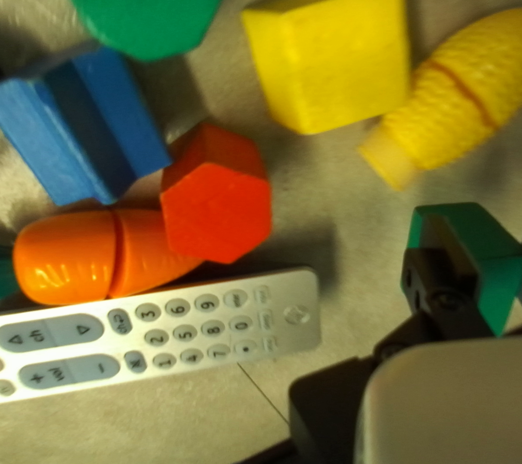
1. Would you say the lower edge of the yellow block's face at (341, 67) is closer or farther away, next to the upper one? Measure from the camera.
farther away
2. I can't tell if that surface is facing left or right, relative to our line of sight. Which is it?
right
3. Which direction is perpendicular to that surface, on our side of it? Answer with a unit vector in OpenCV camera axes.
[0.14, 0.55, -0.82]
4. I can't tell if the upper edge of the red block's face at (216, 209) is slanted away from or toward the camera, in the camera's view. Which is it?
toward
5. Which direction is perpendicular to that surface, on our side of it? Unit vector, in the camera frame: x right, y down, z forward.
[0.14, 0.54, -0.83]
